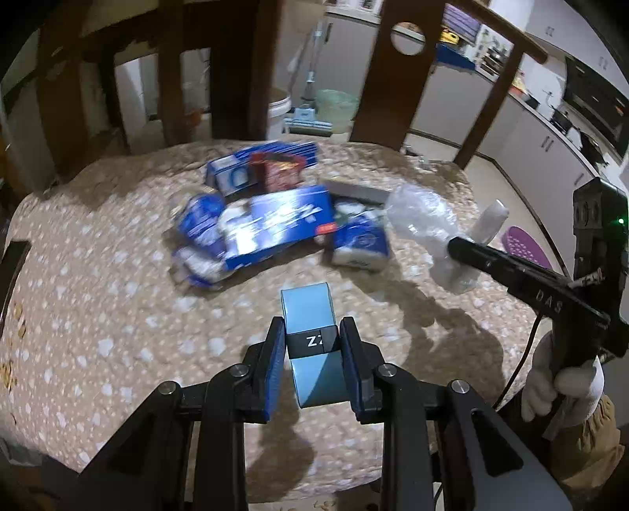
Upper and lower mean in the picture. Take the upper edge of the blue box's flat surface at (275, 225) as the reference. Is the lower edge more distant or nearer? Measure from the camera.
Nearer.
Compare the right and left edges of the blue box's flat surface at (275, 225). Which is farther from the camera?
Right.
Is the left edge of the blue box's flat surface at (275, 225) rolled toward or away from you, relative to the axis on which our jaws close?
Toward.
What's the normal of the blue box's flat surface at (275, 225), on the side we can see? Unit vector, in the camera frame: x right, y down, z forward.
x=0.36, y=-0.22, z=-0.90
